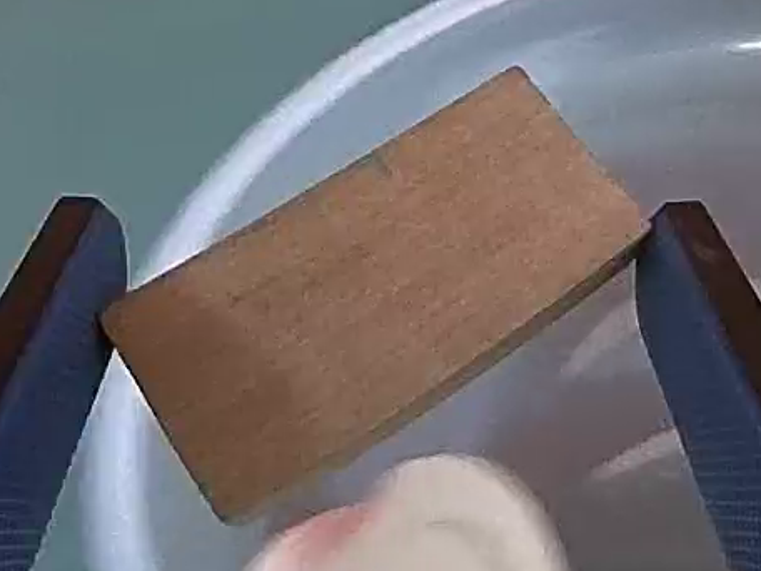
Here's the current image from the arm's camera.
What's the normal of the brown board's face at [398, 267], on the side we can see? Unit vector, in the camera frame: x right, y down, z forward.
x=-0.02, y=-0.33, z=-0.94
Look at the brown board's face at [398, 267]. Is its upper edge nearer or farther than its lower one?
Farther.
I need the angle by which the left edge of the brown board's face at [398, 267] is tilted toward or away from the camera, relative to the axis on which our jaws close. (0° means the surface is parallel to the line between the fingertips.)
2° away.
